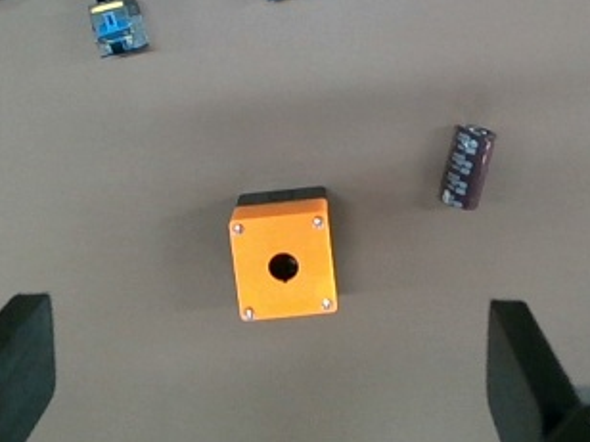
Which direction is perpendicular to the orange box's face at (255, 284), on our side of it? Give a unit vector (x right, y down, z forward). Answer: (-0.04, 0.32, -0.95)
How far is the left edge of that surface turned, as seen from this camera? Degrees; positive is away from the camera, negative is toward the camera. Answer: 6
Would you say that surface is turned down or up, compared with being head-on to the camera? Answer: down
